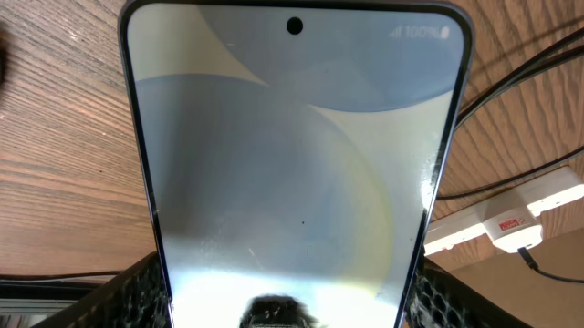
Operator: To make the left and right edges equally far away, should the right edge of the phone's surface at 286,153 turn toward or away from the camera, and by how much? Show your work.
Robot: Normal (right, down, forward): x=-0.04, y=0.42, z=-0.91
Result: turn it 4 degrees away from the camera
